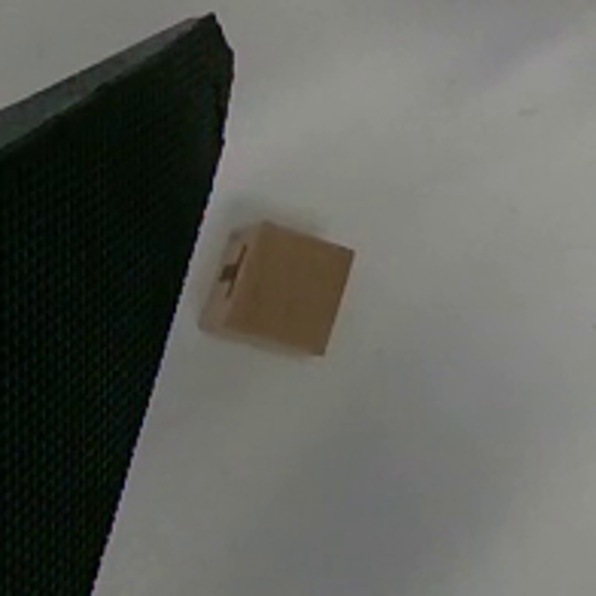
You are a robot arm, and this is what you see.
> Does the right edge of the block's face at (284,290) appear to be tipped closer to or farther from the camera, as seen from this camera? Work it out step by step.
Normal (right, down, forward): [0.28, -0.02, -0.96]
Result: farther from the camera
